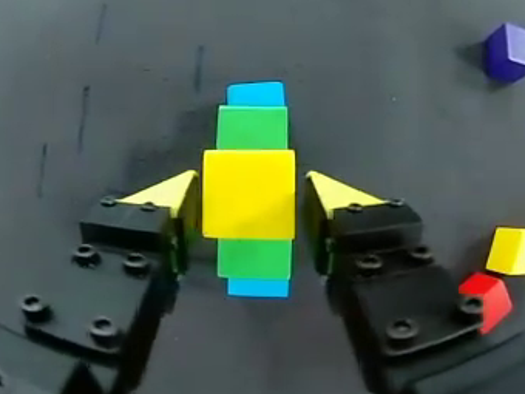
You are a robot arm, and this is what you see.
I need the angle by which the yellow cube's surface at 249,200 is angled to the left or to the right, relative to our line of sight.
0 deg
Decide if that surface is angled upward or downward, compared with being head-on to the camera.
Downward
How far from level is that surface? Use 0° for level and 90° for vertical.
20 deg
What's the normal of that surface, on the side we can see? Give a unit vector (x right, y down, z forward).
x=0.03, y=0.35, z=-0.94
